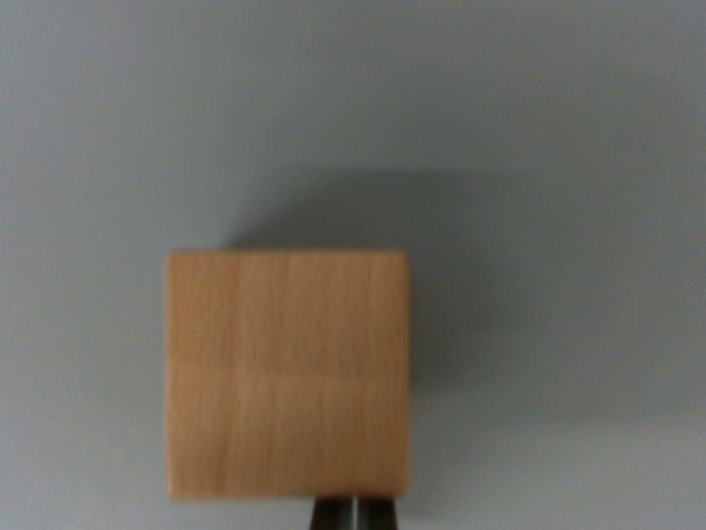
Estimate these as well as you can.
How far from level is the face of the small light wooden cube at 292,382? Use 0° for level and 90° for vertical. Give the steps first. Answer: Normal (right, down, forward): [0.01, 0.03, -1.00]
Up: [0.02, 0.01, -1.00]
Result: 1°
